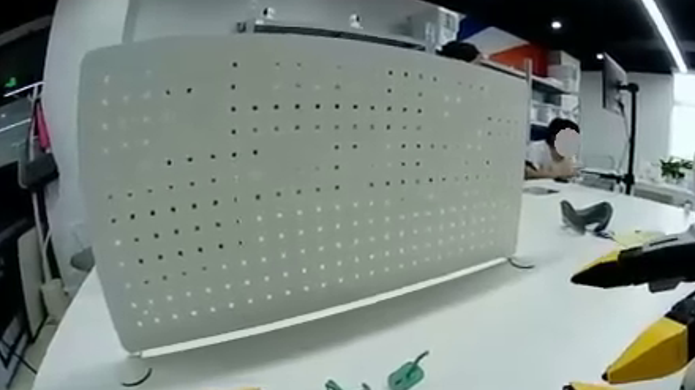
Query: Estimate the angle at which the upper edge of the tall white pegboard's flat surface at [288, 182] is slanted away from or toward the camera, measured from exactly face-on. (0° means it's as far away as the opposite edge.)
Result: 7 degrees toward
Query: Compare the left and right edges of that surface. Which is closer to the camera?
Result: left
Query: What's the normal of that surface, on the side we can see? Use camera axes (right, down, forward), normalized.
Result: (0.43, 0.16, -0.89)
